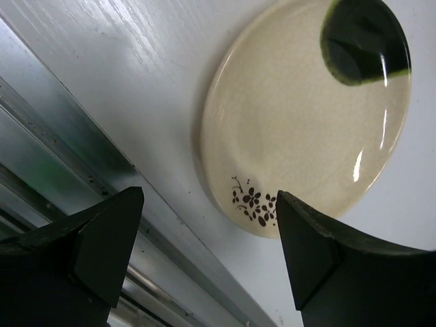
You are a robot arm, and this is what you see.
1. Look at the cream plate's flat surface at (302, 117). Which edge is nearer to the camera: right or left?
left
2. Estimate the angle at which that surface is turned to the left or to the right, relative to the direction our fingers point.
right by 24°
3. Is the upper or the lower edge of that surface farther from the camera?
lower
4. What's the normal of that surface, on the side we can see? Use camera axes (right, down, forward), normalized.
[0.36, 0.36, -0.86]
